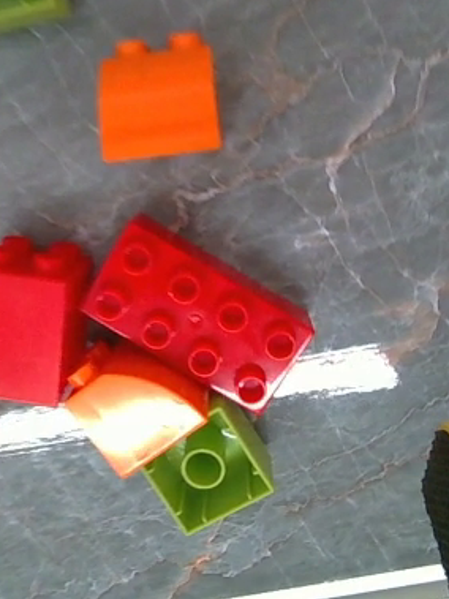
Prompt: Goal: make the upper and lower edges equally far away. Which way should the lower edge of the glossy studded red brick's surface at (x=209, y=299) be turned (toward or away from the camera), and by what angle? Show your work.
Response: Normal (right, down, forward): x=0.00, y=0.22, z=-0.98
Result: Turn it 13 degrees toward the camera

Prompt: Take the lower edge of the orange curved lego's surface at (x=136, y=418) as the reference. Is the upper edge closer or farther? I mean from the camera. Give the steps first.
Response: Normal (right, down, forward): x=-0.04, y=0.25, z=-0.97
Result: Closer

